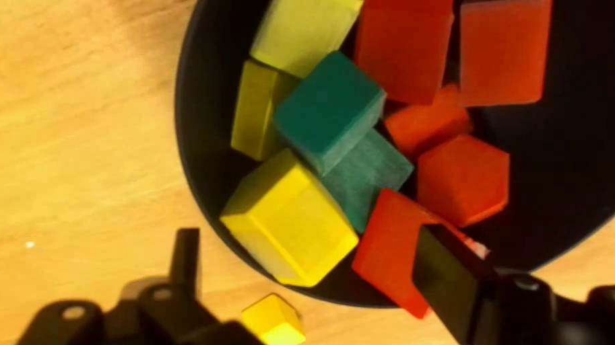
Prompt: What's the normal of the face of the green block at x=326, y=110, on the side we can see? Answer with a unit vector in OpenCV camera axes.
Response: (-0.06, -0.19, -0.98)

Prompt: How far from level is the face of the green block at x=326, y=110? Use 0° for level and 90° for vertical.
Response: 38 deg

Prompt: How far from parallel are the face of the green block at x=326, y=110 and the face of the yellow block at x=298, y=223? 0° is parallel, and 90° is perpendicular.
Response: 30 deg

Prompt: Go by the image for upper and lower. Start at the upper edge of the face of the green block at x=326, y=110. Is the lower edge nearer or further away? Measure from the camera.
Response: Nearer

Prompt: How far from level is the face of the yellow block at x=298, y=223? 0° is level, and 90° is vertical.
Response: 35 deg

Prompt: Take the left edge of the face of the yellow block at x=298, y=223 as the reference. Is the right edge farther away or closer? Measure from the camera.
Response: Farther away

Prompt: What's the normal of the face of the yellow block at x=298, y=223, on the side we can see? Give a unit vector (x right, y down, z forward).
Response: (0.43, -0.04, -0.90)

